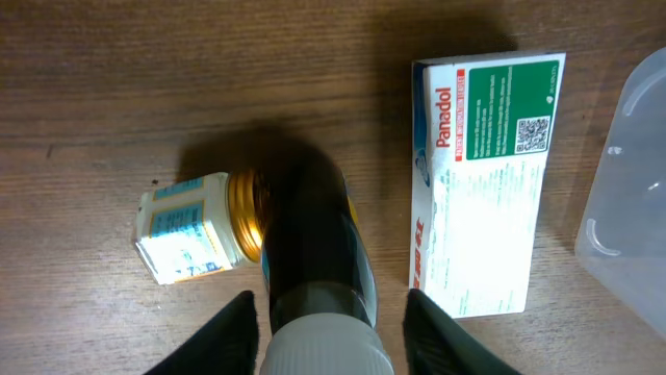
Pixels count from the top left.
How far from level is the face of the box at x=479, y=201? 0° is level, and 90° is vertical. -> 3 degrees
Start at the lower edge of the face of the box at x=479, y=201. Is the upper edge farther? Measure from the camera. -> no
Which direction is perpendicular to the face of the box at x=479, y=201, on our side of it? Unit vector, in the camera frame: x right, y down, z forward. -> x=0.02, y=0.41, z=-0.91
